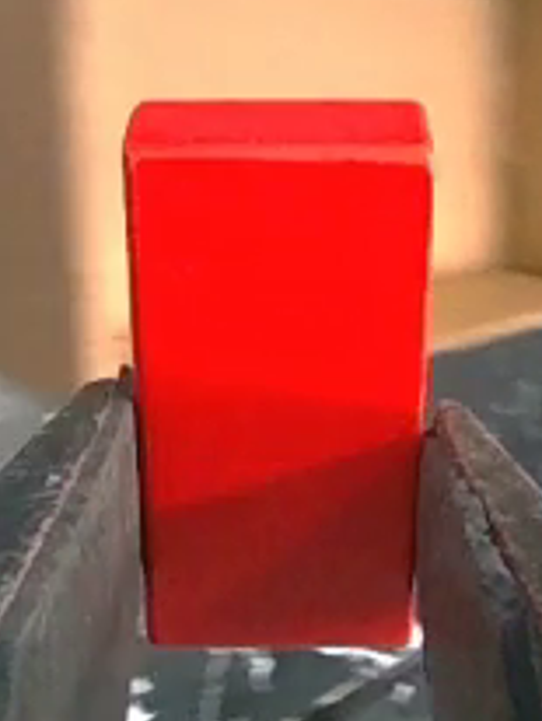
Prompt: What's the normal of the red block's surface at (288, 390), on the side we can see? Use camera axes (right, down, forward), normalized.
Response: x=0.02, y=0.50, z=-0.87

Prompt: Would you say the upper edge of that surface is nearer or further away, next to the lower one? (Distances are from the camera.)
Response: Nearer.

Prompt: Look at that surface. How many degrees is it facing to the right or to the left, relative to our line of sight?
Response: Right by 2 degrees.

